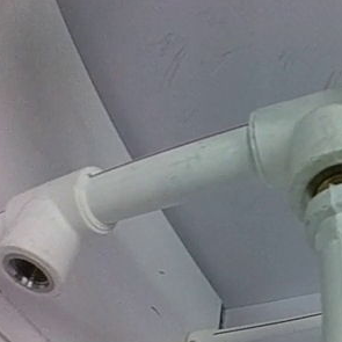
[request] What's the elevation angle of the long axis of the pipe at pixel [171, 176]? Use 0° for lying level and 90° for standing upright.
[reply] 84°.
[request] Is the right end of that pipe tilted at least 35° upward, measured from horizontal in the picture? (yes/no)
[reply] No.
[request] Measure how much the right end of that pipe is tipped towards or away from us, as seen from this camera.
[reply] 31° towards us.
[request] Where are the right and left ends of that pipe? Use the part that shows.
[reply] [253, 147] and [90, 209]
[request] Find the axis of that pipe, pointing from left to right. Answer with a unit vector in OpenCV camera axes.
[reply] x=0.82, y=-0.30, z=-0.49
